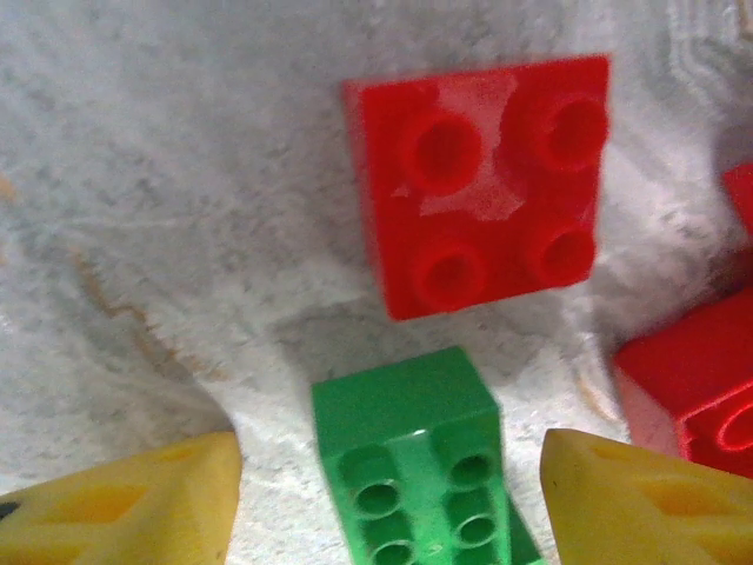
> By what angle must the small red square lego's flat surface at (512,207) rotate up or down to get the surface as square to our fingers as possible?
turn it 3° down
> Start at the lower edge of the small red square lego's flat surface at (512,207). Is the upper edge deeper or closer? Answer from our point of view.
closer
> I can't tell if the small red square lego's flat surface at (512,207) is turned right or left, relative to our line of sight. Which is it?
right
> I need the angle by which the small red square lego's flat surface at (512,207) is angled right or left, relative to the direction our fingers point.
12° right
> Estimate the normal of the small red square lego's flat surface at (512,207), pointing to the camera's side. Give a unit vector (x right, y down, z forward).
(0.18, 0.37, -0.91)
